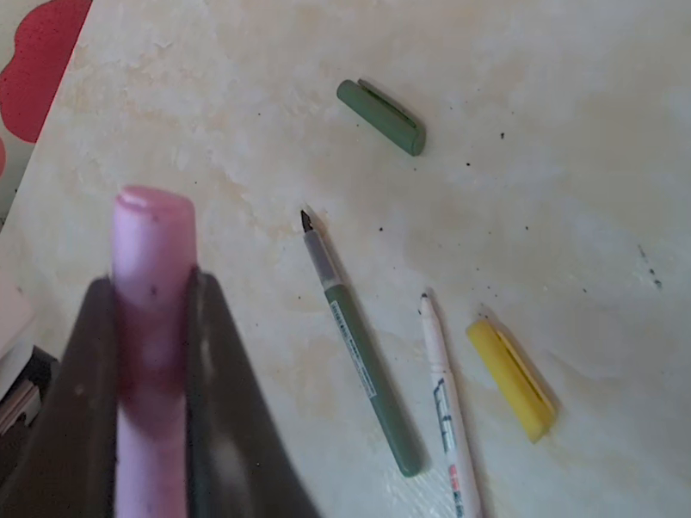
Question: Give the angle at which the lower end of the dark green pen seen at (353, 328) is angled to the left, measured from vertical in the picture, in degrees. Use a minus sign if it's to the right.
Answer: -23

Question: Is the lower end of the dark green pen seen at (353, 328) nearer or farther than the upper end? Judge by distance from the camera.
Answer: nearer

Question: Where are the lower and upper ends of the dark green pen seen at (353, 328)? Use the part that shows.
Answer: (417, 475) and (302, 209)

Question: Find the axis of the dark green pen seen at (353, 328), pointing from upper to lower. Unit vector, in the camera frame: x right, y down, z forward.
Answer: (0.39, 0.86, -0.32)

